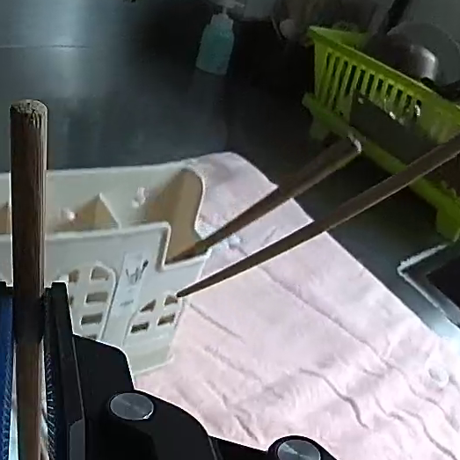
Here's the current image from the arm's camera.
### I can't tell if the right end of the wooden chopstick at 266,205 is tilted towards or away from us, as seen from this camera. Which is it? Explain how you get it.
Ends: right 358,141; left 170,265
Axis, left to right (right, down, forward): x=0.76, y=-0.46, z=-0.46
Result: towards

